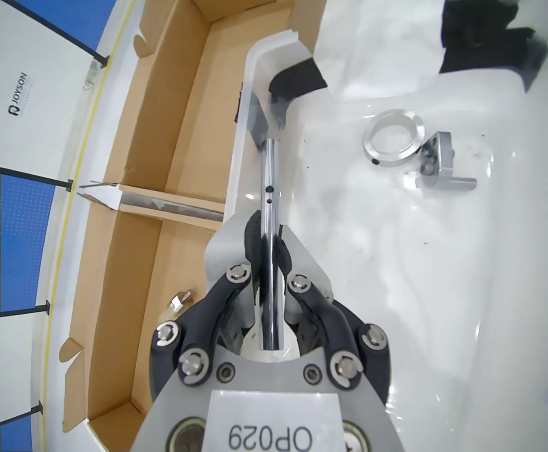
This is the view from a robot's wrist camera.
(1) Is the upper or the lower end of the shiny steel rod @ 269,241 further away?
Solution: upper
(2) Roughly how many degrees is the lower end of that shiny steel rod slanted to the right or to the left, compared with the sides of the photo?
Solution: 0 deg
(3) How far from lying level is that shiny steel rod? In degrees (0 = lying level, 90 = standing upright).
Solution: 6 deg
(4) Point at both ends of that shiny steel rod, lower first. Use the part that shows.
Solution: 270,349 and 269,138
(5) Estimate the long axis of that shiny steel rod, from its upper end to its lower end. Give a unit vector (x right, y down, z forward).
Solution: [0.01, 0.97, -0.26]
